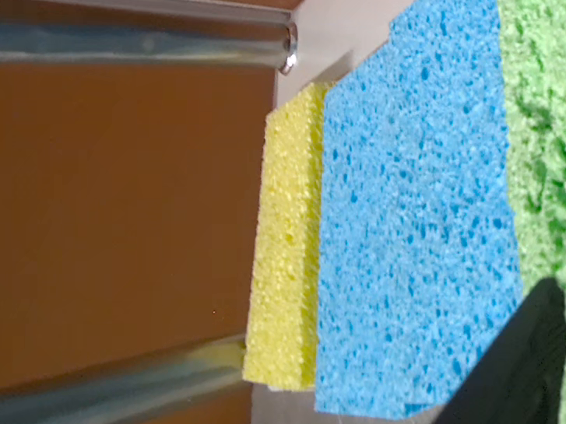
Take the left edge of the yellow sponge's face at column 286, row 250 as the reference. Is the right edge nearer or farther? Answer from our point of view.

Nearer.

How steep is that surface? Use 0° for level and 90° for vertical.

1°.

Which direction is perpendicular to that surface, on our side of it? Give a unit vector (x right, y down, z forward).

x=-0.97, y=0.02, z=-0.26

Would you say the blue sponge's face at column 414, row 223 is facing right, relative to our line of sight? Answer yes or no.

No.

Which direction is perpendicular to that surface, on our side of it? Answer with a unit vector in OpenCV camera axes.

x=-0.97, y=0.04, z=-0.23

